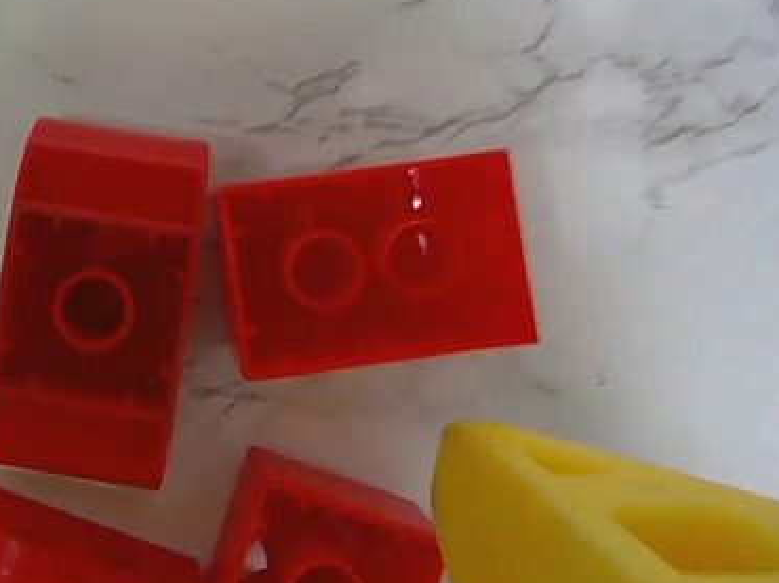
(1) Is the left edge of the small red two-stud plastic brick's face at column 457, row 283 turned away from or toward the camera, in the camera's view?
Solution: toward
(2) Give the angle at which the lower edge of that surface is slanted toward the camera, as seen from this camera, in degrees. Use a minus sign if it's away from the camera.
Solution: -8
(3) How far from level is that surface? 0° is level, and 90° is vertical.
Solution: 2°
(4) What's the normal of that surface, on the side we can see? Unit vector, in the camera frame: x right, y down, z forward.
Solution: x=0.26, y=0.14, z=-0.95
